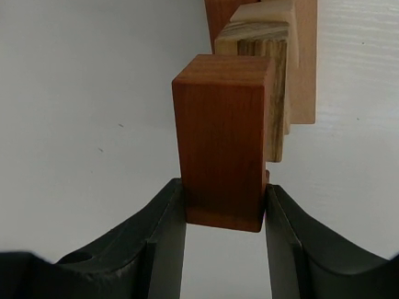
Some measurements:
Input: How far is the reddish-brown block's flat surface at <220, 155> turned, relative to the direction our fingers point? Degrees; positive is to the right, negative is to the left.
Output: -12
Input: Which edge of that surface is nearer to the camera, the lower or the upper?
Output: the upper edge
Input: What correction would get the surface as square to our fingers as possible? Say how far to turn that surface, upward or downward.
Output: turn it 18° downward
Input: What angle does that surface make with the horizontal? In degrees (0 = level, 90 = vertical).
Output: 1°
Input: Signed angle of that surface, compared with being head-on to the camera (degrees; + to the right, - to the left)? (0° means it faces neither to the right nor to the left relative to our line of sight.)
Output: -15
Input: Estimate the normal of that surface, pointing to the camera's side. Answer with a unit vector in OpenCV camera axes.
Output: [-0.26, 0.53, -0.81]
